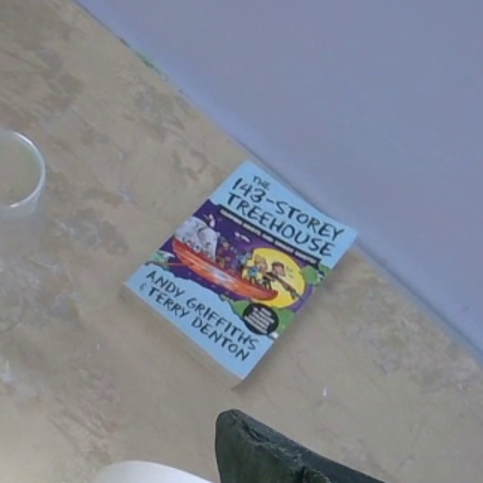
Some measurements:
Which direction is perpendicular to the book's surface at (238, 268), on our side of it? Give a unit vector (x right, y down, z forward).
[0.35, -0.54, -0.77]
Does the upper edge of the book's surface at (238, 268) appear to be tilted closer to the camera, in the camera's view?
Nope.
